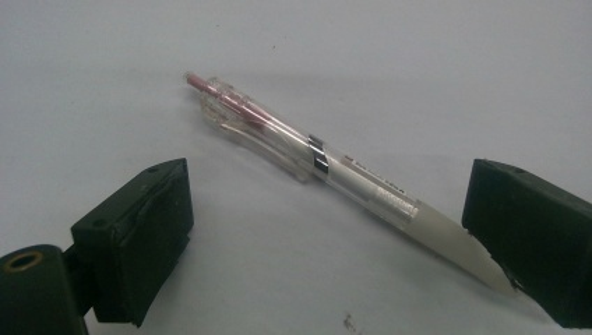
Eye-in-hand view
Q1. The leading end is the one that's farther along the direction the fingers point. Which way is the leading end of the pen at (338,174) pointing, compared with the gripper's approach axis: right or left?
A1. Left.

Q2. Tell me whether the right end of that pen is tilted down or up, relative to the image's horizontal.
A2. Down.

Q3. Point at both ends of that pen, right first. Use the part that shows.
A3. (522,282) and (181,82)

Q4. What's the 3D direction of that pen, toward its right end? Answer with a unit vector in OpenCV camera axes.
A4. (0.84, 0.50, -0.21)

